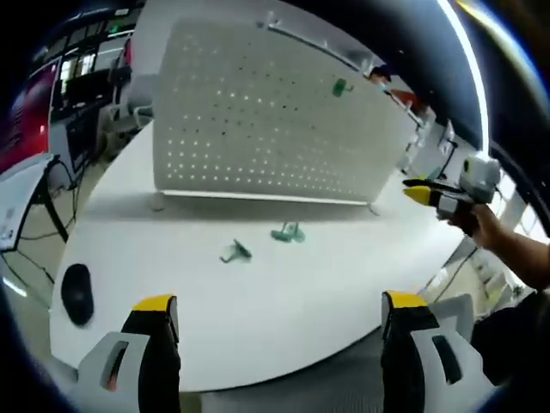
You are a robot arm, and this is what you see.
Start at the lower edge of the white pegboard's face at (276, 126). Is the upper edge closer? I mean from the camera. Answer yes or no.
Yes

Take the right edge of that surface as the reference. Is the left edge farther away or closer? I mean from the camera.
Closer

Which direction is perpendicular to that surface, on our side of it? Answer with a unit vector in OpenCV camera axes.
x=0.30, y=0.66, z=-0.69

